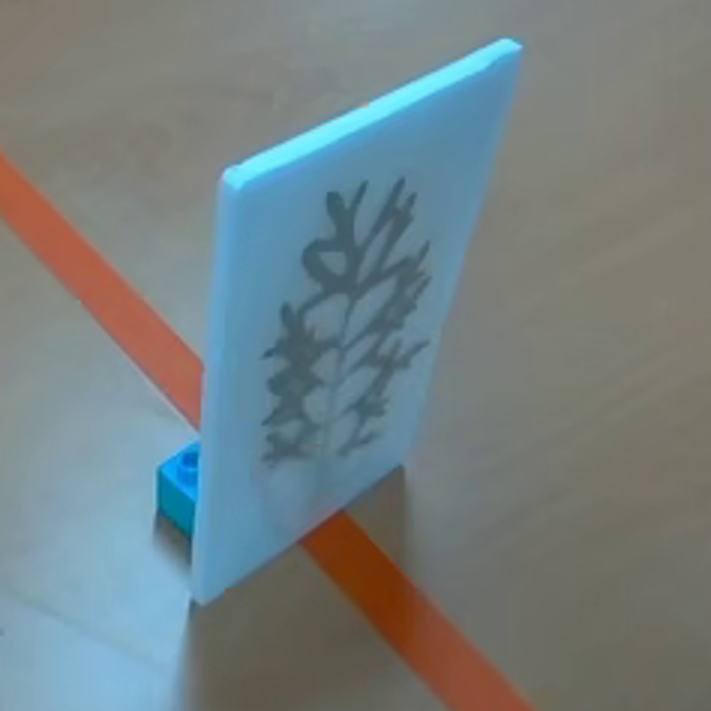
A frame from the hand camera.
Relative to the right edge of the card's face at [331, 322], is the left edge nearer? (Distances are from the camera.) Yep.
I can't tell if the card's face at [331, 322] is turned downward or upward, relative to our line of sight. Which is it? Downward.
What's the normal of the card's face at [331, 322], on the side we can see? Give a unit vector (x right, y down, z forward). [0.69, 0.57, -0.45]
